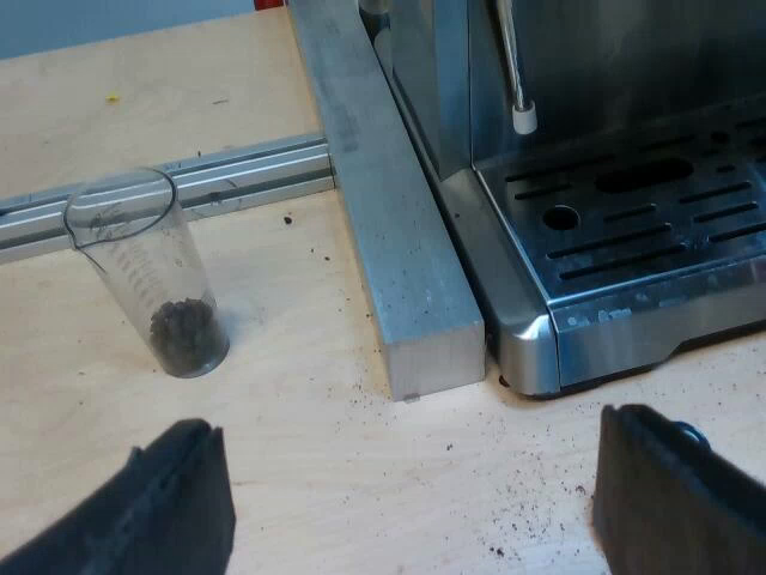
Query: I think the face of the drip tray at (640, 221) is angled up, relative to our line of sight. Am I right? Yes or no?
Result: Yes.
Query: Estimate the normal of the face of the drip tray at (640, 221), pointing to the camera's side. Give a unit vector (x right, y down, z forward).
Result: [-0.09, -0.67, -0.74]
